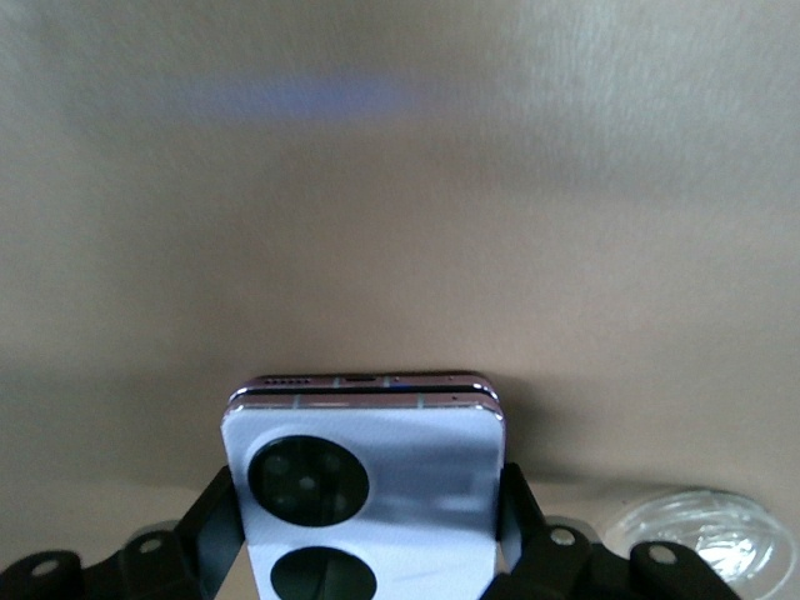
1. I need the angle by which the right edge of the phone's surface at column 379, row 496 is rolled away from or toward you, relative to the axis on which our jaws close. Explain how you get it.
Normal (right, down, forward): [-0.02, 0.35, -0.94]
Line between the fingertips: [1.00, -0.01, 0.00]
Result: toward by 1 deg
